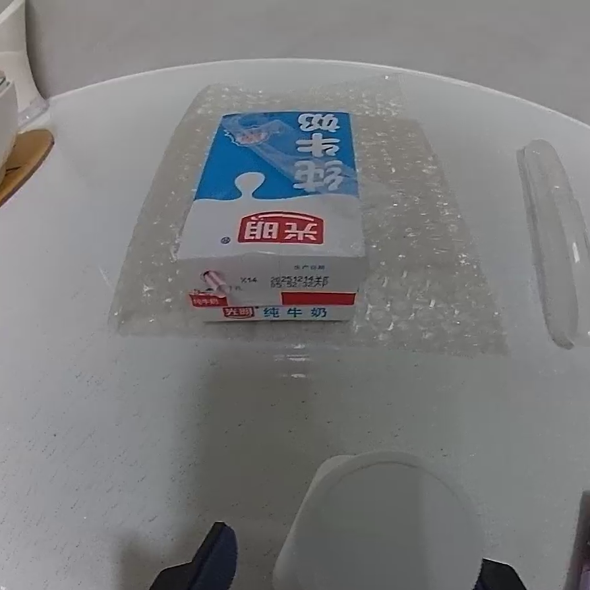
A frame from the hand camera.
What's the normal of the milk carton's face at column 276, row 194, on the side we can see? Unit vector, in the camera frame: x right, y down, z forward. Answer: [-0.02, -0.60, -0.80]
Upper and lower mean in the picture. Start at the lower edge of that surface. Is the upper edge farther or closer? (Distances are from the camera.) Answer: Farther
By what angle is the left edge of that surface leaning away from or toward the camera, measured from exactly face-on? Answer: 4° away
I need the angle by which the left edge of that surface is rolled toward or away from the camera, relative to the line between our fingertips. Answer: 3° toward
